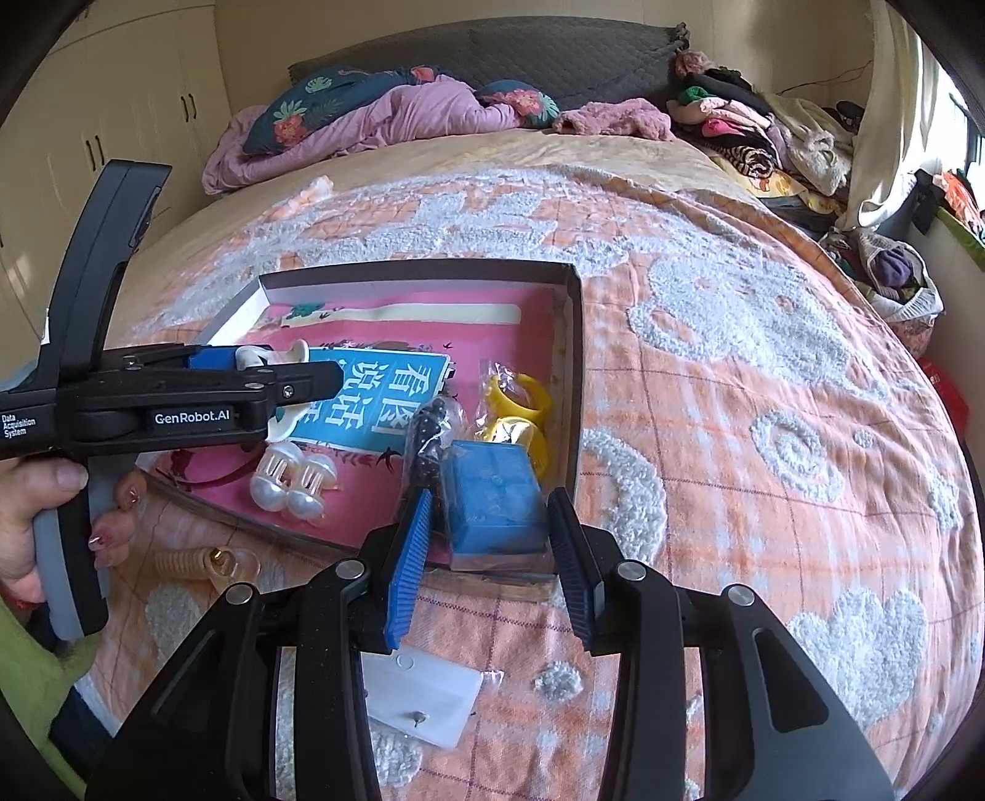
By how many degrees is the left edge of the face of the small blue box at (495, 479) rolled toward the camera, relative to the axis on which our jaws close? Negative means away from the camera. 8
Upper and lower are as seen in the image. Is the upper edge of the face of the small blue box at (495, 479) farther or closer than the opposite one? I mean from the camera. Farther.
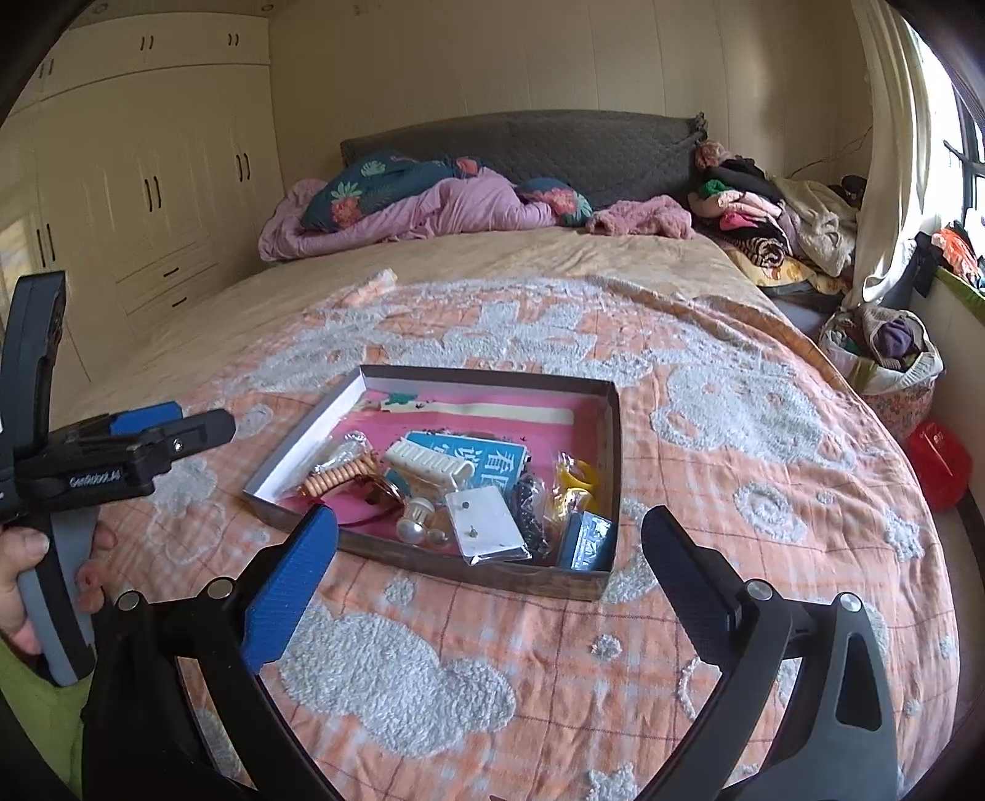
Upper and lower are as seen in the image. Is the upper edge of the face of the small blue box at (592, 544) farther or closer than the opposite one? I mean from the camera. Farther.
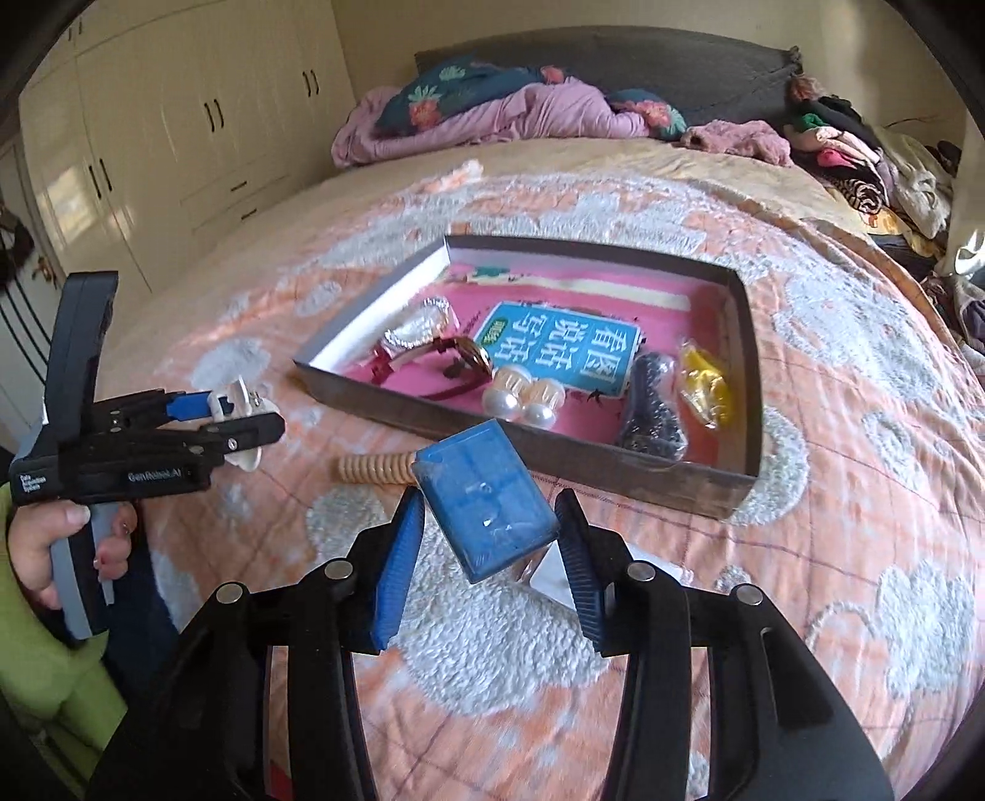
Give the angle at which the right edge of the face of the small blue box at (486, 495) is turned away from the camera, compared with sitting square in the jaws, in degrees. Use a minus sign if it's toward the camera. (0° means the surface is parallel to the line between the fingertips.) -5
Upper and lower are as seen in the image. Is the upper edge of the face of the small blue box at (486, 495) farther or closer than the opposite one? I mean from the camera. Farther.
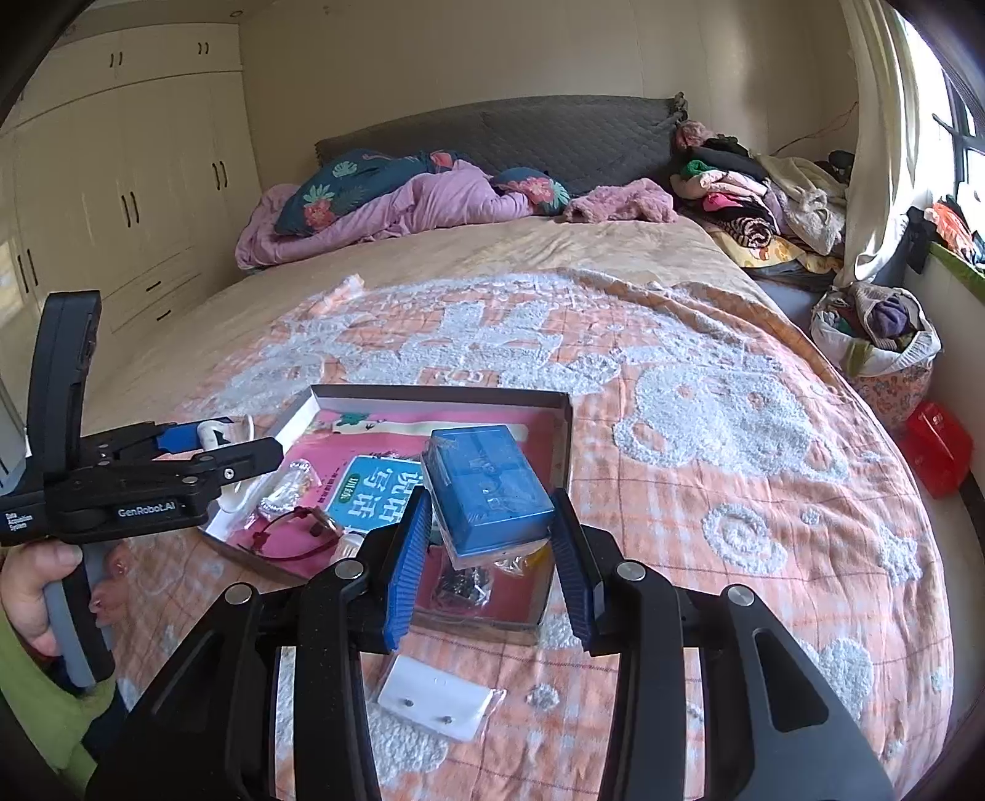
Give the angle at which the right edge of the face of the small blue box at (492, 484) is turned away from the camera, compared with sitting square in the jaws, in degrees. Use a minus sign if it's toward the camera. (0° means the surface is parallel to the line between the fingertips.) 0
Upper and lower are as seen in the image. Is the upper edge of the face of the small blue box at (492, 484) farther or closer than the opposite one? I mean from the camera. Farther.
